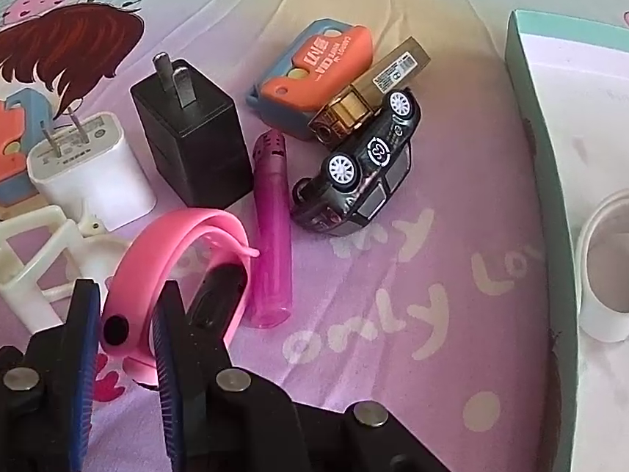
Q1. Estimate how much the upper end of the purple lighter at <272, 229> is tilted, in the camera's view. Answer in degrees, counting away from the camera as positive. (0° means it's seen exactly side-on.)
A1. 32

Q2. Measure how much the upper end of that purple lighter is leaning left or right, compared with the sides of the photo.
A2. 1° left

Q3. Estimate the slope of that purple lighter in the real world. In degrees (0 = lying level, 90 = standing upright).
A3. 1°

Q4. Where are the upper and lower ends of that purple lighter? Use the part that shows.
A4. <268, 130> and <271, 328>

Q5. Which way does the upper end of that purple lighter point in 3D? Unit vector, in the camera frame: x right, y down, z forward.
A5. (-0.07, -0.87, 0.49)

